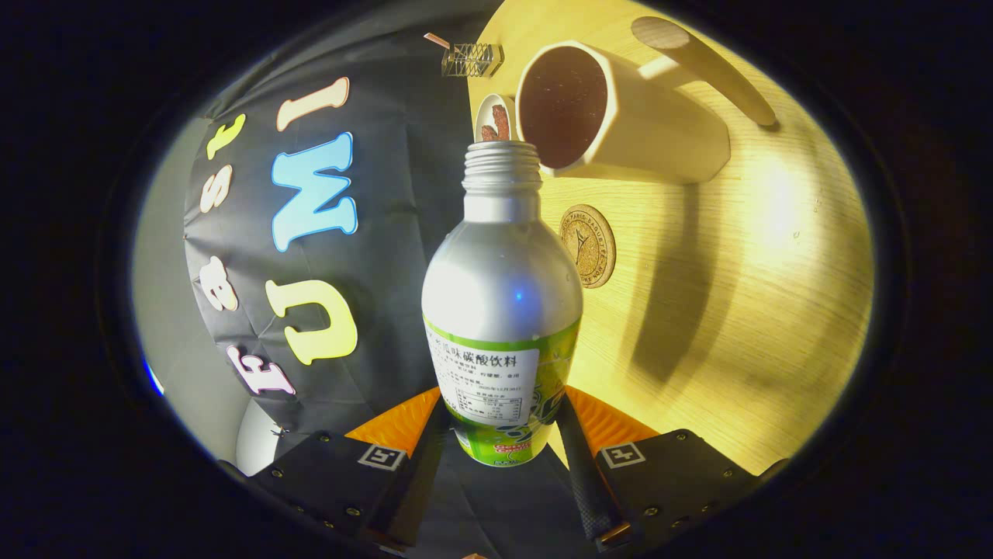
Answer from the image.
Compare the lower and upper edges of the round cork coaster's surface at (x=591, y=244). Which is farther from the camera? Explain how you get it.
Normal (right, down, forward): x=-0.94, y=0.23, z=-0.25
Result: lower
